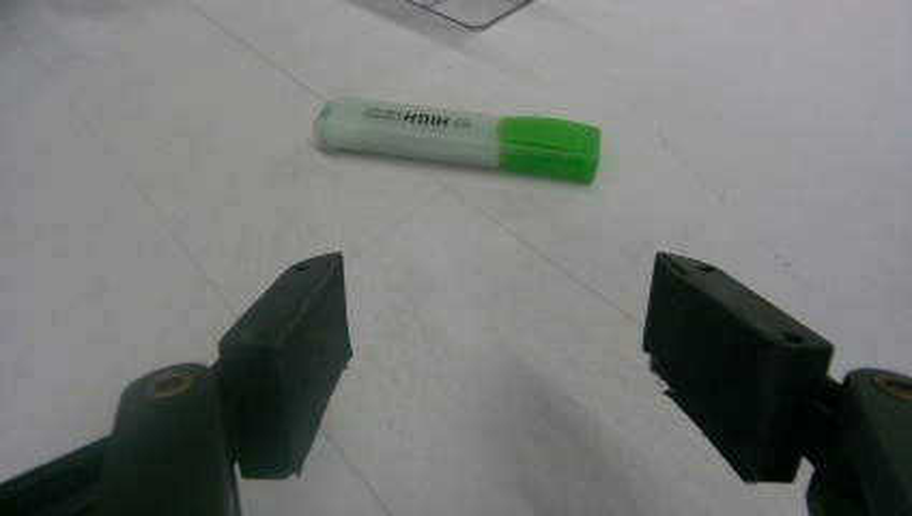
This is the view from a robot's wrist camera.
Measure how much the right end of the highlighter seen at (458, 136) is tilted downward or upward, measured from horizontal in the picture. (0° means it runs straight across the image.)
8° down
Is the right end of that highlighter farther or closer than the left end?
Closer
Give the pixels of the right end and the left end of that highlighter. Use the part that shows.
(599, 156) and (315, 116)
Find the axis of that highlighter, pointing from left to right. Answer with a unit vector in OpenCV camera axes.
x=0.97, y=0.18, z=-0.17
